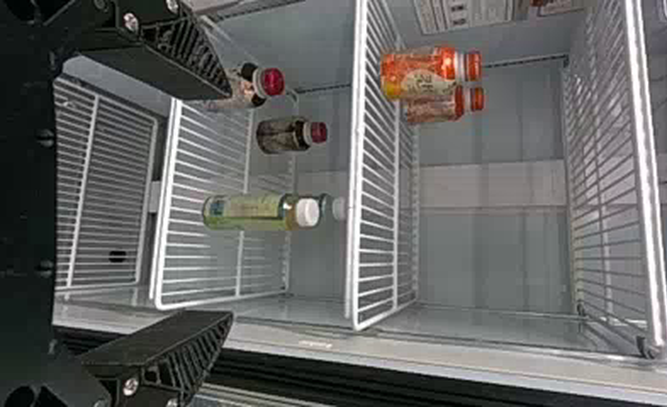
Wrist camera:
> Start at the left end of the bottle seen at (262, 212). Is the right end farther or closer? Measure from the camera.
closer
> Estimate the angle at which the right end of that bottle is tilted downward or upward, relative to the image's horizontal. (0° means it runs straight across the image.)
down by 1 deg
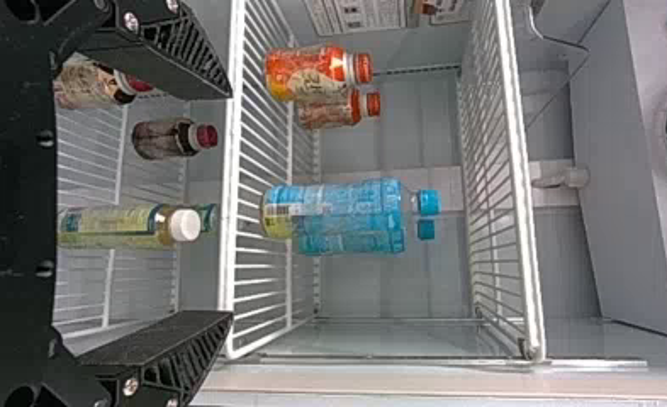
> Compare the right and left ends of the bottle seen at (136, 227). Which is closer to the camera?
right
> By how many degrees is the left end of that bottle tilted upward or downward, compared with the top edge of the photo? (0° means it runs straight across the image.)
down by 2 deg
